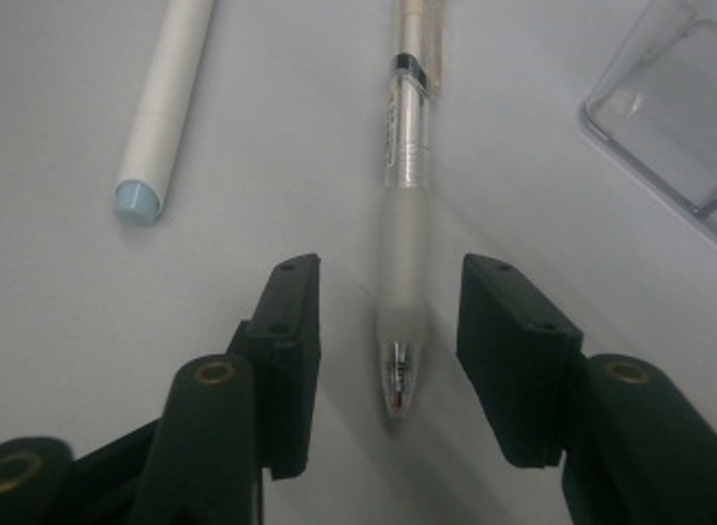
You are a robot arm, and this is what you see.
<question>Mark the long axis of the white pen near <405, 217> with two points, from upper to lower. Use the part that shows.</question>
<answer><415, 0> and <396, 417></answer>
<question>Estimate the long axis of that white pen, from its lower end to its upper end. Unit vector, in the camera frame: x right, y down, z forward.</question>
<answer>(0.08, -0.94, 0.34)</answer>
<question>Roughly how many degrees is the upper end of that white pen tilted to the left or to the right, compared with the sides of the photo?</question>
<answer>3° to the right</answer>
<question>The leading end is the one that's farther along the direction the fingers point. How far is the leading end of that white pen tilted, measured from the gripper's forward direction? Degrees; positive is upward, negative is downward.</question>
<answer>52</answer>
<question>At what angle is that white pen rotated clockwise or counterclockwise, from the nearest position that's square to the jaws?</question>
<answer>6° clockwise</answer>
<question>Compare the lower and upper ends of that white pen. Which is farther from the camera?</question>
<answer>The upper end</answer>
